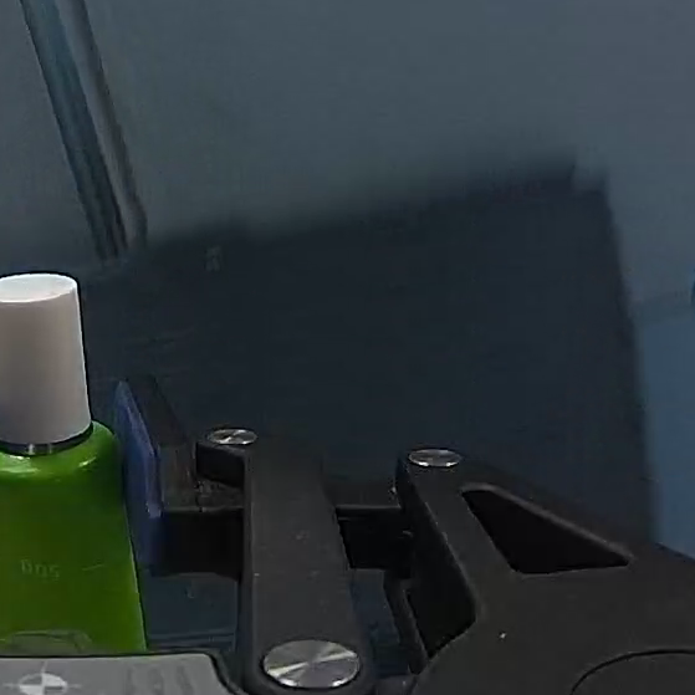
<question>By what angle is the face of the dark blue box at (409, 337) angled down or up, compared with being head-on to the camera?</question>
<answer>Down by 7°.</answer>
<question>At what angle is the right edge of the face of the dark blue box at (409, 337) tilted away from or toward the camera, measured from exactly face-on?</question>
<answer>0°.</answer>
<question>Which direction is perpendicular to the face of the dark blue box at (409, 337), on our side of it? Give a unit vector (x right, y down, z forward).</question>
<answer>[-0.06, 0.13, -0.99]</answer>
